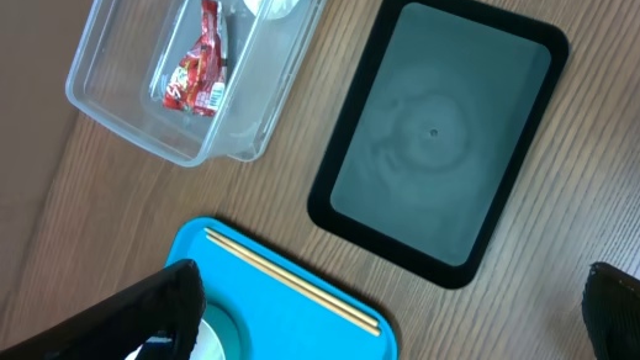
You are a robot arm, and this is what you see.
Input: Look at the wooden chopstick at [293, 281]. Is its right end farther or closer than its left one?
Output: Closer
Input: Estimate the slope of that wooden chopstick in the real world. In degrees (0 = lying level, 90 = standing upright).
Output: 1 degree
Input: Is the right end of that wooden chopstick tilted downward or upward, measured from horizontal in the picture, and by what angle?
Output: Down by 29 degrees
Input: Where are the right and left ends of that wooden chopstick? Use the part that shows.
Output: [381, 331] and [203, 231]
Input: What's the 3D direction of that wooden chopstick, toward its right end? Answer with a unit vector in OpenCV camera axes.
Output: x=0.84, y=0.42, z=-0.33
